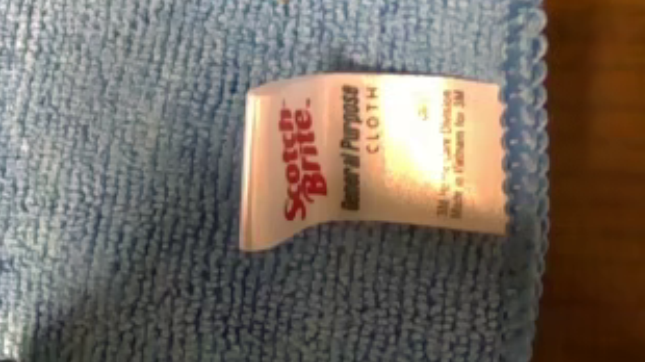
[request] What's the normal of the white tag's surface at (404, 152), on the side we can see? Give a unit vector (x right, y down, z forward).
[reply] [-0.13, 0.17, -0.98]
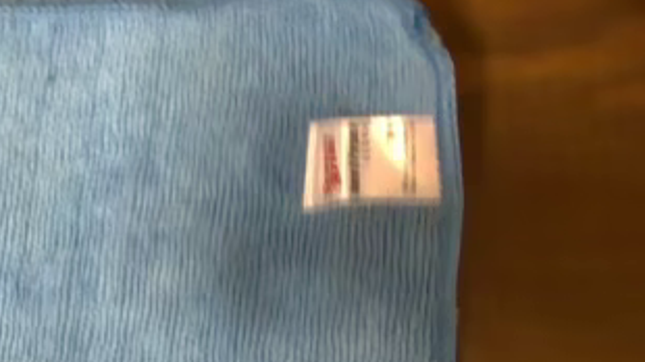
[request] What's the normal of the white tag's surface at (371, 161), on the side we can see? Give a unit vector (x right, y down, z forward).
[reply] [-0.20, -0.12, -0.97]
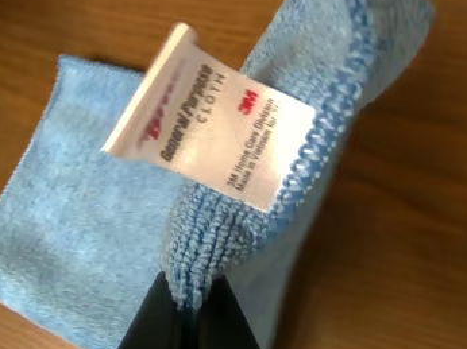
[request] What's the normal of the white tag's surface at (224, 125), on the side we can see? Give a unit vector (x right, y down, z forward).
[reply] [0.11, 0.06, -0.99]
